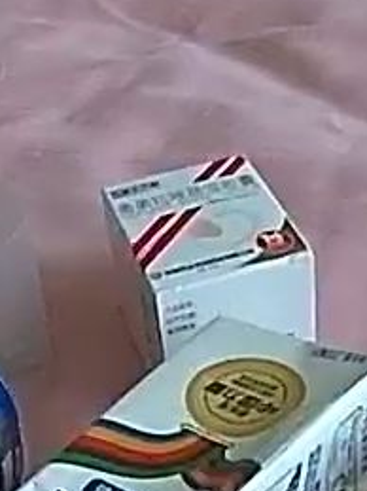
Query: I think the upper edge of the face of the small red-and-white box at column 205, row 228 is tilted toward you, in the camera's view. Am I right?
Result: no
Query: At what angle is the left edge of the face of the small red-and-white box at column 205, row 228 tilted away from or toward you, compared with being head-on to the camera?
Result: 8 degrees away from me
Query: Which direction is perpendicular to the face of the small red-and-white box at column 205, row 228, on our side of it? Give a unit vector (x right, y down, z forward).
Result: x=-0.09, y=-0.81, z=-0.57
